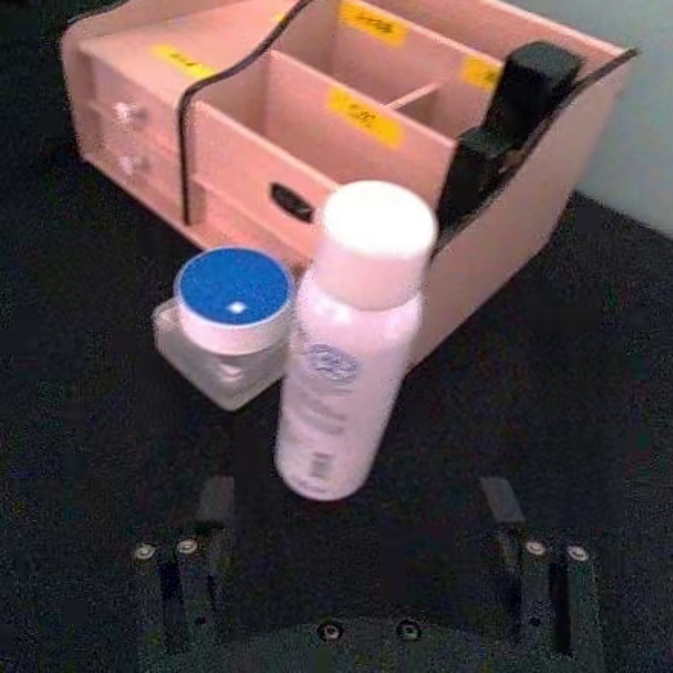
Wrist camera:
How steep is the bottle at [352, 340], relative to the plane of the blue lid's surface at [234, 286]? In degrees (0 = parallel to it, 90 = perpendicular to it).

84 deg.

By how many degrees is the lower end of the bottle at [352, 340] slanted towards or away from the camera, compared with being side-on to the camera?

47 deg away from the camera.

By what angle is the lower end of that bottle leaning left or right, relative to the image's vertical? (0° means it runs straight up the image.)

13 deg left.

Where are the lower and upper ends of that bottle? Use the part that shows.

[316, 500] and [388, 183]

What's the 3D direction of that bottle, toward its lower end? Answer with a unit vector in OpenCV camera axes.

(-0.14, 0.72, 0.68)

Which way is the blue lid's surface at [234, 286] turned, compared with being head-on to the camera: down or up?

Up.

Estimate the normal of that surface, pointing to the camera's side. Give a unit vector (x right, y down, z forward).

(0.15, -0.64, -0.75)

